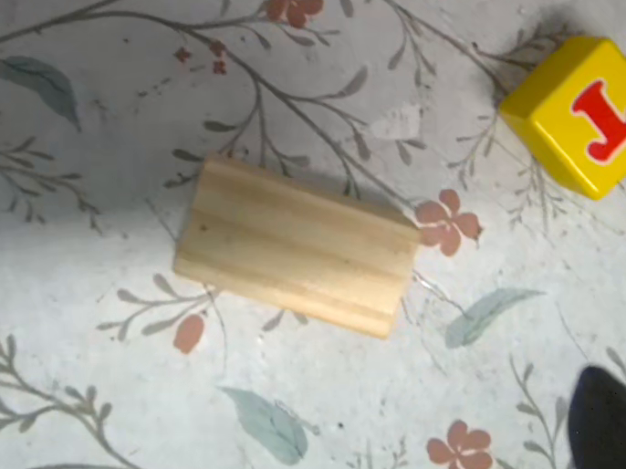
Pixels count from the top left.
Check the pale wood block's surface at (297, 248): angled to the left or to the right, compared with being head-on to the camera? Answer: right
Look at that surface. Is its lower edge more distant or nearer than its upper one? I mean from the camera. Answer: more distant
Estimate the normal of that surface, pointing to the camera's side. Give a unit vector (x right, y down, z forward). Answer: (0.16, 0.29, -0.94)
